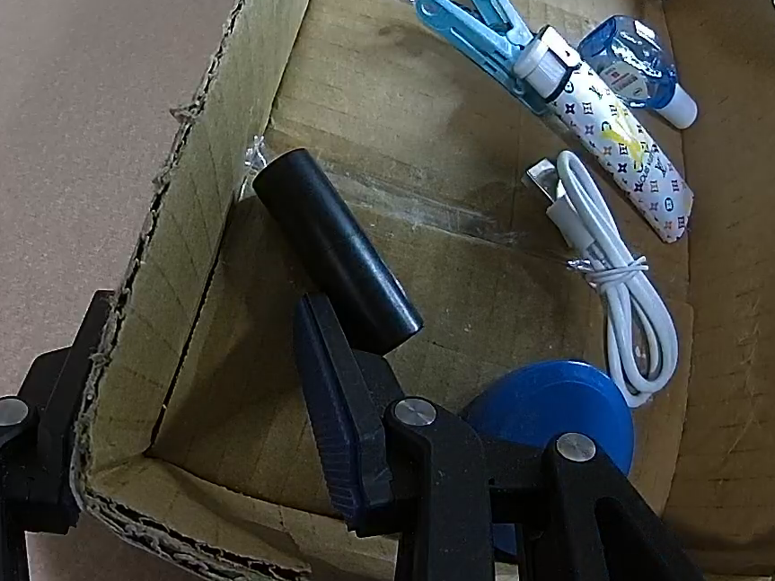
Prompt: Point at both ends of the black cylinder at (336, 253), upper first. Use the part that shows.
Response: (275, 159) and (395, 347)

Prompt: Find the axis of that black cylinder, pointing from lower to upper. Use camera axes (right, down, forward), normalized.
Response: (-0.55, -0.84, 0.02)

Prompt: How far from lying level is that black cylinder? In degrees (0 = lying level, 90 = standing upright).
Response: 1°

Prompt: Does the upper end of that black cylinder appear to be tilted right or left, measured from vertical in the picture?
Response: left

